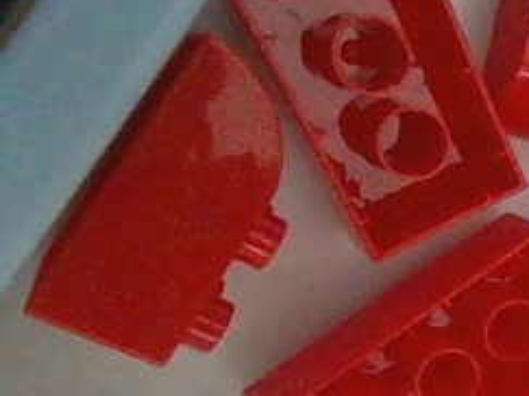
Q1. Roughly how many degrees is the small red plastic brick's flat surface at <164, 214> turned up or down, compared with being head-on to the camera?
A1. 14 deg down

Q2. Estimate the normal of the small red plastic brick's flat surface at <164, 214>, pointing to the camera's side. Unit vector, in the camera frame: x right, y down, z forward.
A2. (0.14, 0.22, -0.97)

